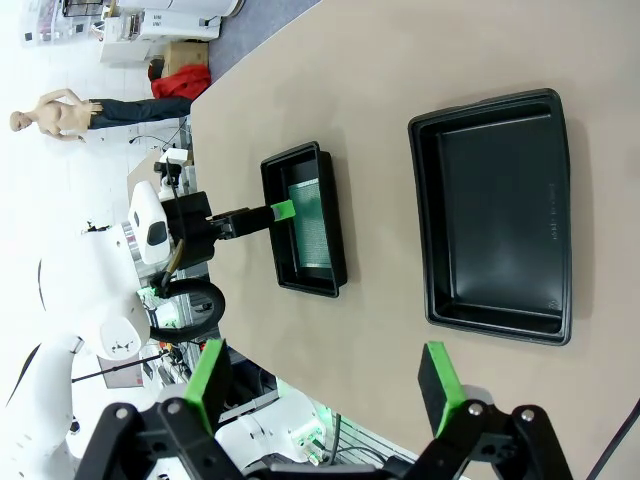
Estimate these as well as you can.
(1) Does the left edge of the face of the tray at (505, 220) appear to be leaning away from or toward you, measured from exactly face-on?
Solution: Away.
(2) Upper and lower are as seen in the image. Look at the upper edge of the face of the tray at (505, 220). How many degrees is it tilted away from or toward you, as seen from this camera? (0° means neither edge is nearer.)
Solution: Toward by 7°.
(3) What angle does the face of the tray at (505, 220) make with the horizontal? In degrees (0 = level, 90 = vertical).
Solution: 1°.
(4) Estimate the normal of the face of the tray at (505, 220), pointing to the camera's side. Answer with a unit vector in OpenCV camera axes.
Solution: (-0.77, 0.16, -0.62)
